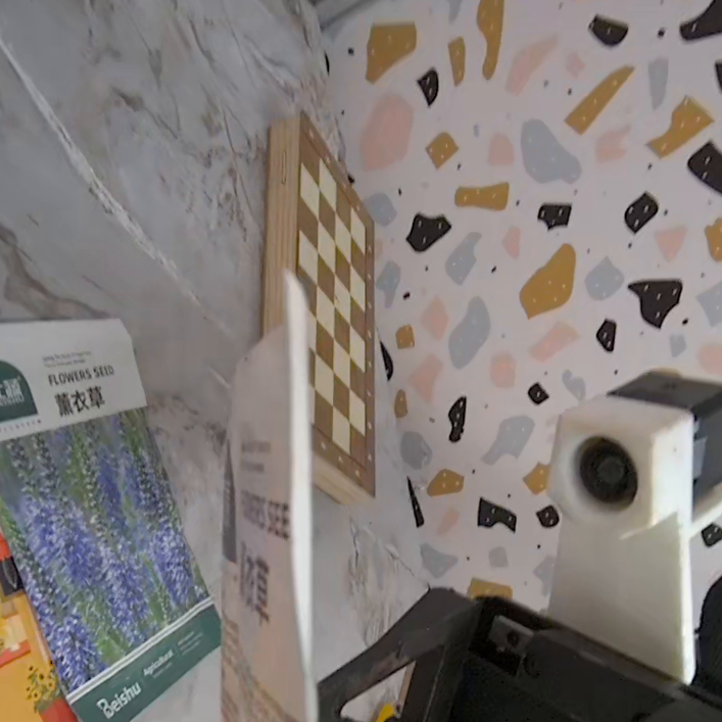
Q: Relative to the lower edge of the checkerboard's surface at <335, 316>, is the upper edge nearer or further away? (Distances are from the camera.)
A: Further away.
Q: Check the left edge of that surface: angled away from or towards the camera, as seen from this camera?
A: Towards the camera.
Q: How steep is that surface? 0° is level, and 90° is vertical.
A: 0 degrees.
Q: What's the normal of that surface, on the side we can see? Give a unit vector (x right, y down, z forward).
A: [0.90, -0.23, -0.38]
